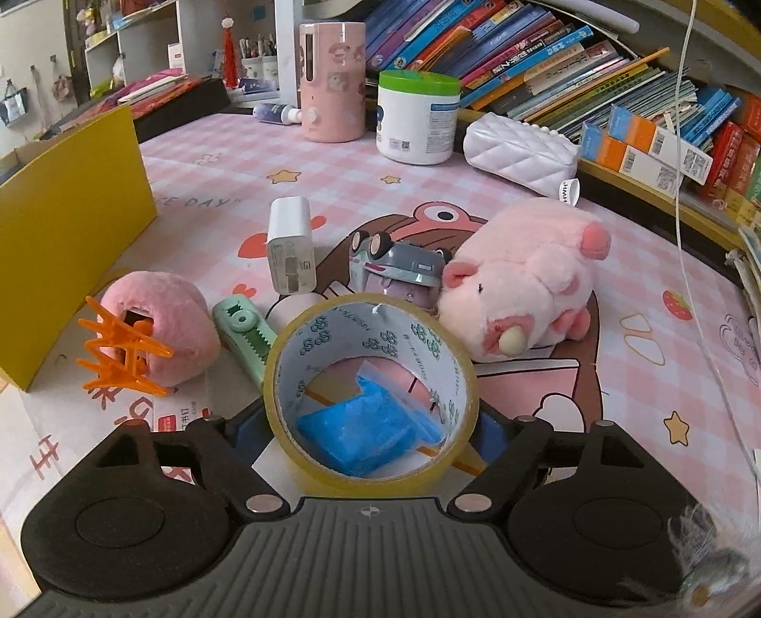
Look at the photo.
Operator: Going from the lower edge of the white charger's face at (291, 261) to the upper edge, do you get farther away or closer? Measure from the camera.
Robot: closer
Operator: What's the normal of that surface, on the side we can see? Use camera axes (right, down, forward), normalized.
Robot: (0.19, 0.66, -0.72)
